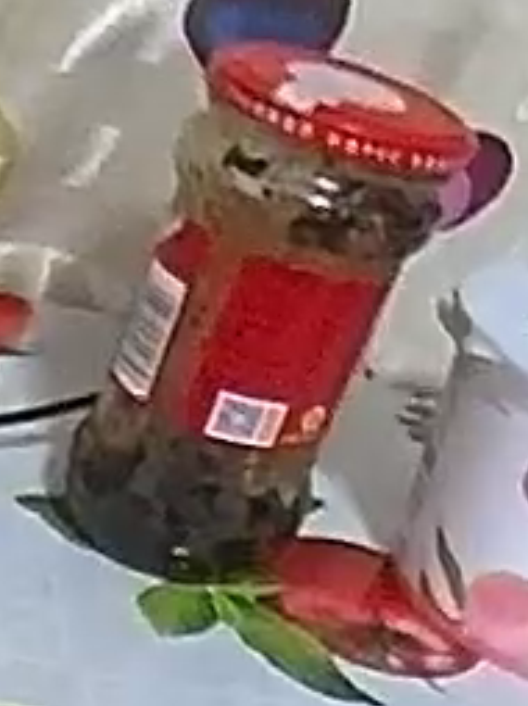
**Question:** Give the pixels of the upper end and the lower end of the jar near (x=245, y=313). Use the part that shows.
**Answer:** (x=354, y=62) and (x=146, y=571)

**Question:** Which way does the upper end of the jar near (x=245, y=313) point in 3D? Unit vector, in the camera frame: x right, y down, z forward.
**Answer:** (0.33, -0.87, -0.38)

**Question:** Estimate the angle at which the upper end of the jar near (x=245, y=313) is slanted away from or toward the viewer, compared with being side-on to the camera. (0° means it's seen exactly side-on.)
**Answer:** 22° toward

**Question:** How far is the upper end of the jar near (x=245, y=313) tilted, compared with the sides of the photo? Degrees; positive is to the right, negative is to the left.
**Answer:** 22

